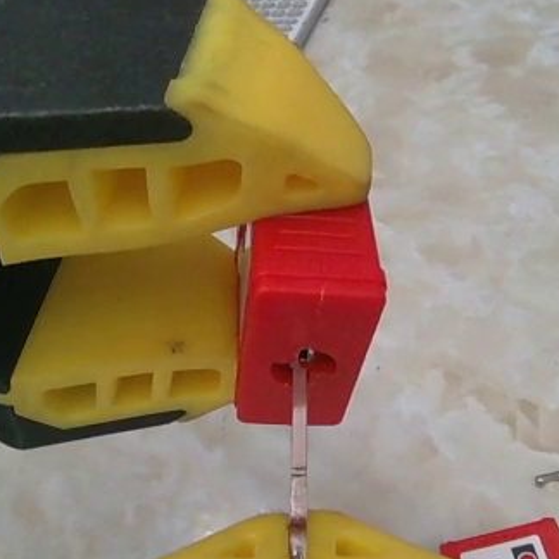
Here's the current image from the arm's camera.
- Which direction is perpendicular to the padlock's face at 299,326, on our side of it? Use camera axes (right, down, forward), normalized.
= (0.02, 0.73, -0.68)
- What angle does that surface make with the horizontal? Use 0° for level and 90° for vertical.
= 86°
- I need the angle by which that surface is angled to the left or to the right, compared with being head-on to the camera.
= Right by 4°
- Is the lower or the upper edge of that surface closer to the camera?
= Upper
